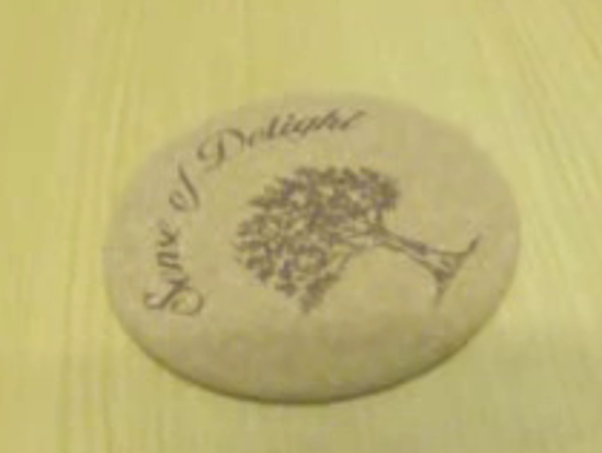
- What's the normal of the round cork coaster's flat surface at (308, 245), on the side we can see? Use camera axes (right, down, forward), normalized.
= (-0.10, -0.63, -0.77)
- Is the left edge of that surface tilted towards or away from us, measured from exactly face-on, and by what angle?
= 6° away from us
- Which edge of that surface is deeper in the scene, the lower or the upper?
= the upper edge
